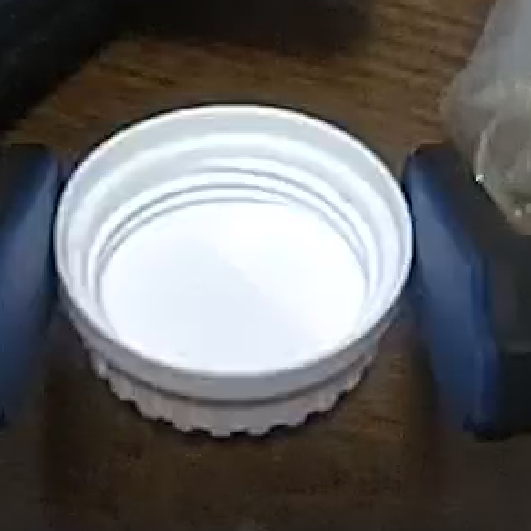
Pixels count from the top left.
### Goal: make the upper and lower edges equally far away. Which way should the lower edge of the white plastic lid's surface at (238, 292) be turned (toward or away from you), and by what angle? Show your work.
Normal (right, down, forward): [-0.01, -0.56, -0.83]
Result: turn it 33° away from me

